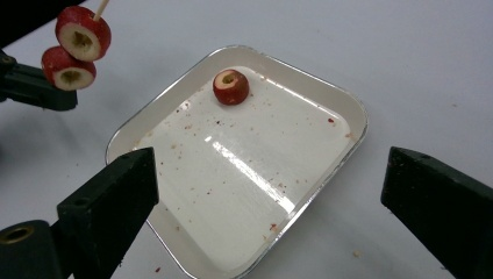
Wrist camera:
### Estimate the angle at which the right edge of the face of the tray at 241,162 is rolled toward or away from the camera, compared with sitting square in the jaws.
14° toward

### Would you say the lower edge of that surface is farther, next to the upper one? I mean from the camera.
Nope

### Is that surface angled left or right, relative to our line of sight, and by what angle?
16° left

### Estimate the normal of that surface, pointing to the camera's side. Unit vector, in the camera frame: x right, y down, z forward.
(-0.23, -0.53, -0.82)

